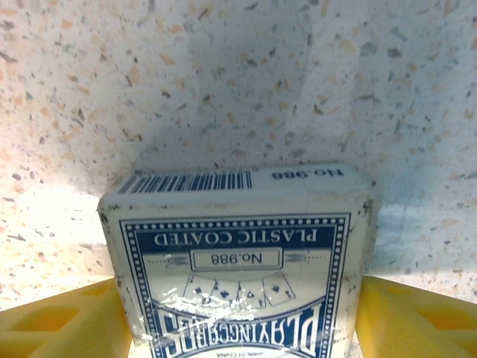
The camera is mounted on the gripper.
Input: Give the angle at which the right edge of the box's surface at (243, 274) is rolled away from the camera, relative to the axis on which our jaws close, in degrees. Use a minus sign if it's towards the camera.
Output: 1
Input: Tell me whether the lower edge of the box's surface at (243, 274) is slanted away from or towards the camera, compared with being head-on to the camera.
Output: Away.
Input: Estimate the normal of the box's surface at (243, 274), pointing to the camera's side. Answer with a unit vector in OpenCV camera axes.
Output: x=0.01, y=0.36, z=-0.93
